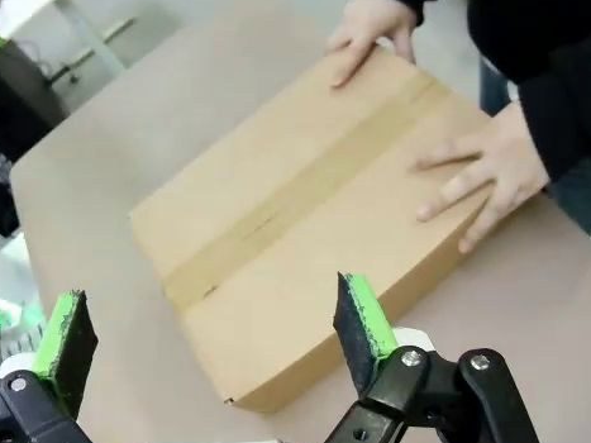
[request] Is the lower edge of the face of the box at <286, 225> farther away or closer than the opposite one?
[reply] closer
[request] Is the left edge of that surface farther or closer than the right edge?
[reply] farther
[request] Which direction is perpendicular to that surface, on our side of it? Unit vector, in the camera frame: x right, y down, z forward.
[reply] x=-0.27, y=-0.45, z=-0.85
